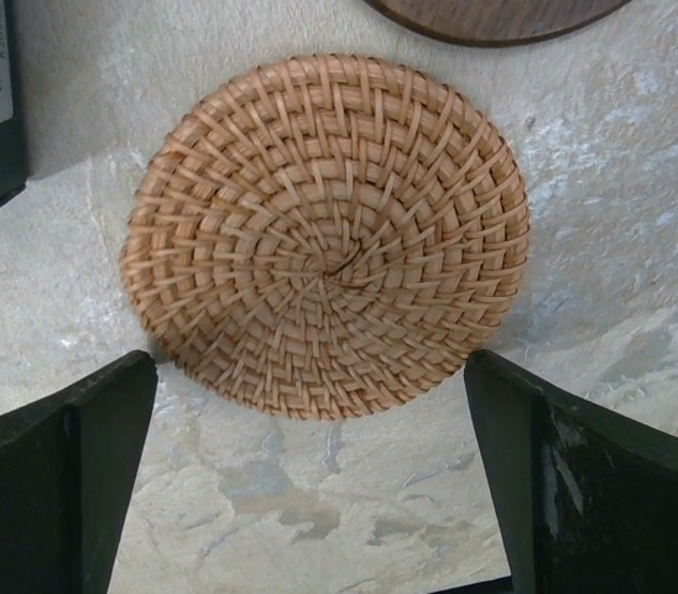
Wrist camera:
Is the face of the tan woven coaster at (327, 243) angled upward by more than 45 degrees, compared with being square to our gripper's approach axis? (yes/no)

no

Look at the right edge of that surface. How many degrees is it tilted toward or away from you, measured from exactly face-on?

1 degree away from me

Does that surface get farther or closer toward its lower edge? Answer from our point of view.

farther

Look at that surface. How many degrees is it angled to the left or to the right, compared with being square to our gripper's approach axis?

1 degree to the left

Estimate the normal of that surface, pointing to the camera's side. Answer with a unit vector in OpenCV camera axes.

[0.03, 0.48, -0.88]

